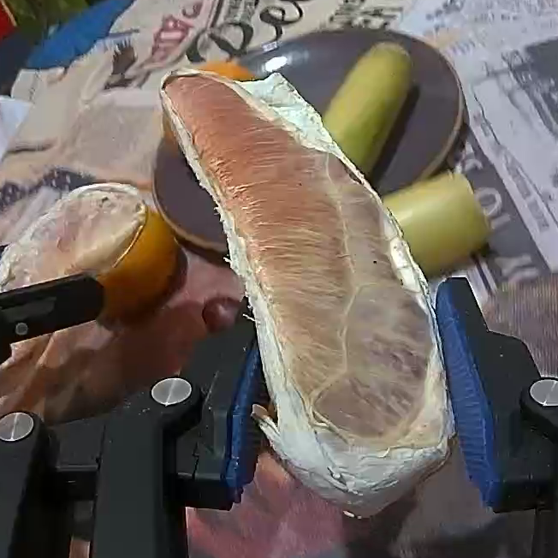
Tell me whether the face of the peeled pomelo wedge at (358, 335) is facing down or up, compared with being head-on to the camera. Up.
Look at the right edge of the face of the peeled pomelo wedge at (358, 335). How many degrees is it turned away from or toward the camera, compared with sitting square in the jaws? 15° away.
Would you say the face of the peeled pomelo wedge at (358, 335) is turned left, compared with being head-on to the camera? Nope.
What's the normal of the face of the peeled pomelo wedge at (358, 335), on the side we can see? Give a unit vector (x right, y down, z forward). (0.13, -0.42, -0.90)
